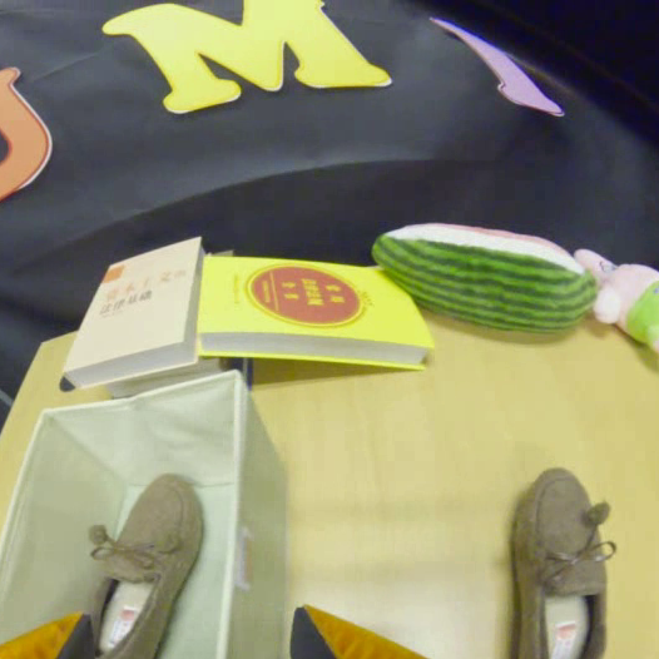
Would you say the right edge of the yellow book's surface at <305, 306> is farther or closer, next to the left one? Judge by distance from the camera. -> farther
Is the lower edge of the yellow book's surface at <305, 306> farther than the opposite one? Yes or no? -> no
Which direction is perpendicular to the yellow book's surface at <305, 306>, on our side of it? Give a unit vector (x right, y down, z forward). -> x=0.21, y=-0.78, z=-0.59
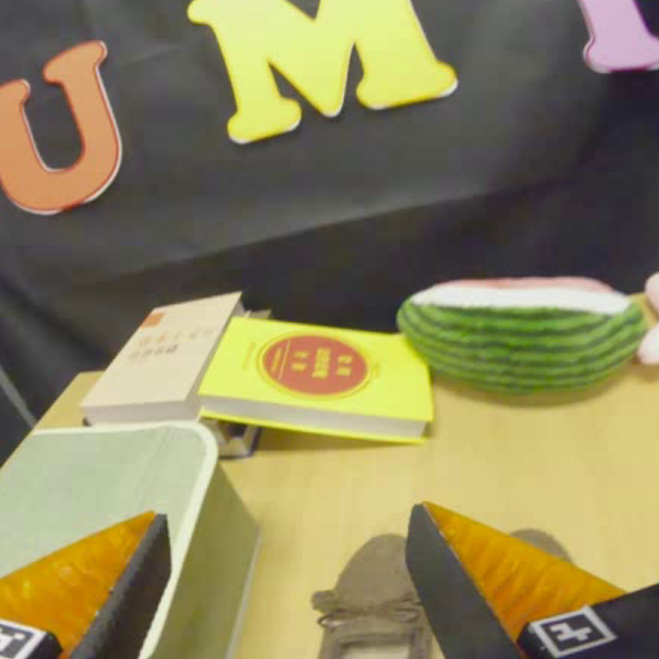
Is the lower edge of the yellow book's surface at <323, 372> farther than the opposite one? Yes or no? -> no
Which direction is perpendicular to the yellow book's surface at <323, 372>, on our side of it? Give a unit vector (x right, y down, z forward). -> x=0.13, y=-0.85, z=-0.52
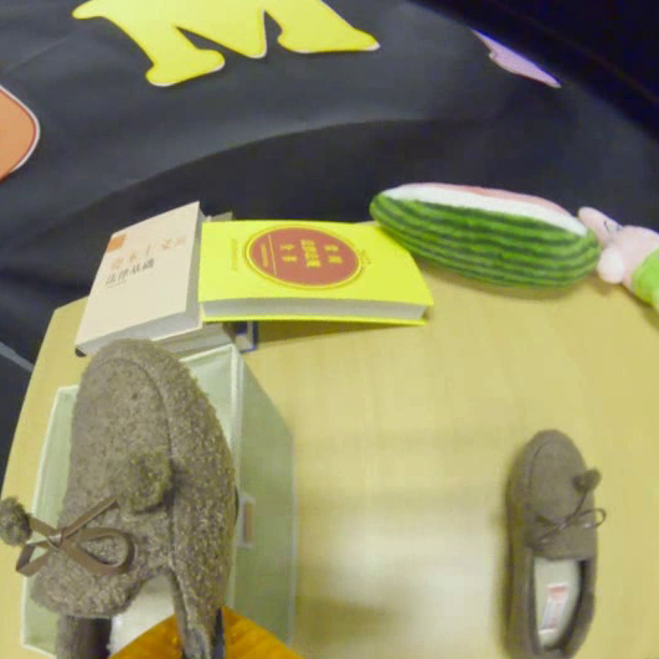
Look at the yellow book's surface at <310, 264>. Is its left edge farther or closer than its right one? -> closer
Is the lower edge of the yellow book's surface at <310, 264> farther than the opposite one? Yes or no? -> no
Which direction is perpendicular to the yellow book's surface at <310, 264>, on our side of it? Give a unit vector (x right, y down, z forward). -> x=0.17, y=-0.67, z=-0.72
